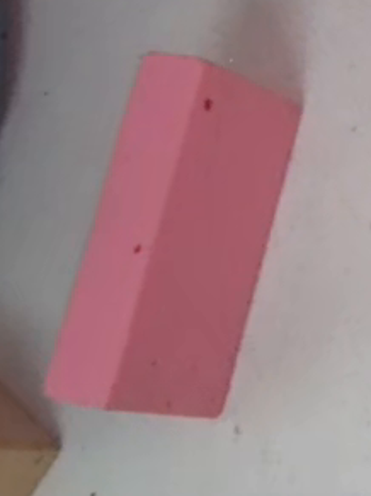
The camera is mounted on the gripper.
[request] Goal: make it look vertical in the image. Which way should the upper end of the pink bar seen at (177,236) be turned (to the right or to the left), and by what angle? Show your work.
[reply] Ends: upper (226,66); lower (126,414)
Result: Turn it 16° left
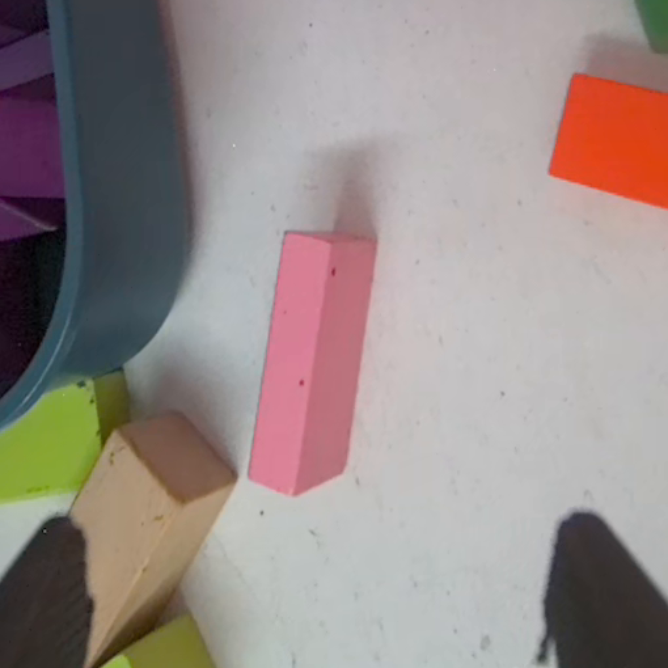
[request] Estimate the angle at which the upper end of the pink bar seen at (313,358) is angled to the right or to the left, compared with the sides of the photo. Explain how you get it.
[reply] Ends: upper (329,230); lower (297,497)
Result: 7° right
